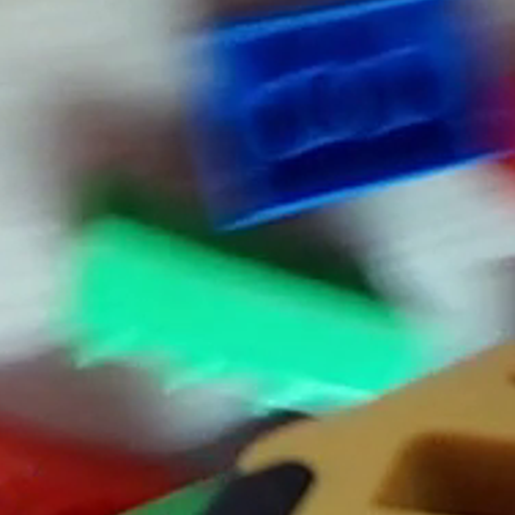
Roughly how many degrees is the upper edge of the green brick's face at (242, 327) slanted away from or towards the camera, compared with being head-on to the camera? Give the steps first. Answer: Normal (right, down, forward): x=0.13, y=0.37, z=-0.92
Result: 25 degrees towards the camera
